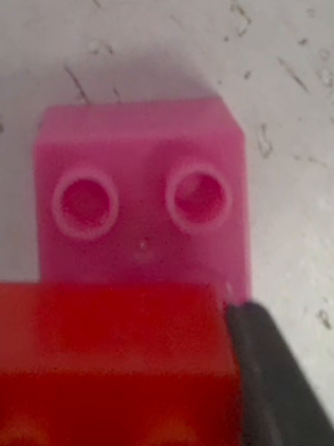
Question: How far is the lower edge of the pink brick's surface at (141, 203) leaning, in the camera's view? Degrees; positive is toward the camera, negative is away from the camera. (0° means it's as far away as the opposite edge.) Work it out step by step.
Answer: Normal (right, down, forward): (0.10, 0.32, -0.94)
Result: -17

